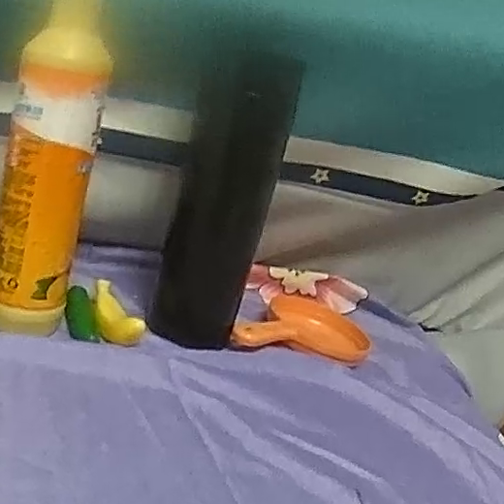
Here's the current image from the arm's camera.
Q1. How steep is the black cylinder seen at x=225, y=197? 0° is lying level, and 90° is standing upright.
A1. 86 degrees

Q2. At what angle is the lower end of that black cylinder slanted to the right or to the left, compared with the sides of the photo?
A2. left by 13 degrees

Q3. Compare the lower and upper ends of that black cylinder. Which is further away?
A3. lower

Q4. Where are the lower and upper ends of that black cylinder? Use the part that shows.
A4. x=189, y=348 and x=258, y=47

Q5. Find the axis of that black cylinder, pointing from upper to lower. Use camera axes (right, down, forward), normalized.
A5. x=-0.27, y=0.93, z=0.26

